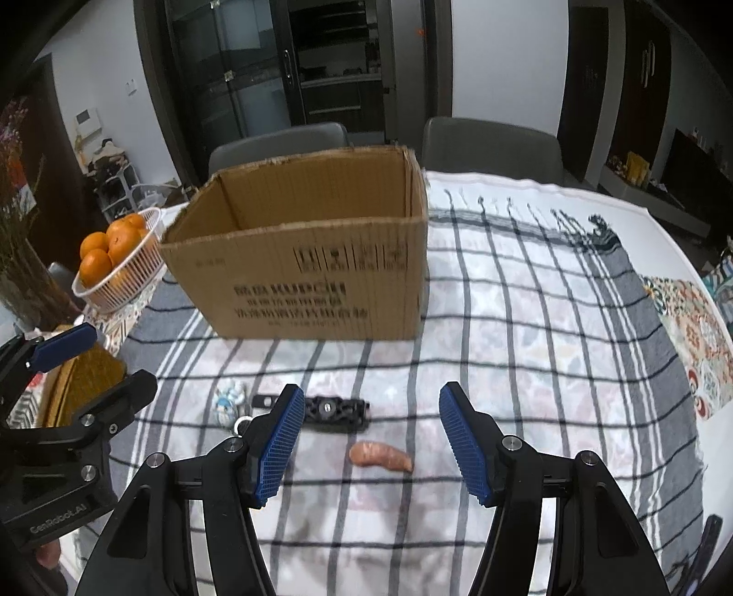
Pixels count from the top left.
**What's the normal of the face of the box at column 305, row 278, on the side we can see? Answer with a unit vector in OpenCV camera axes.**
x=-0.06, y=0.77, z=-0.63

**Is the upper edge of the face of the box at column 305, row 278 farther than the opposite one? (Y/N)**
N

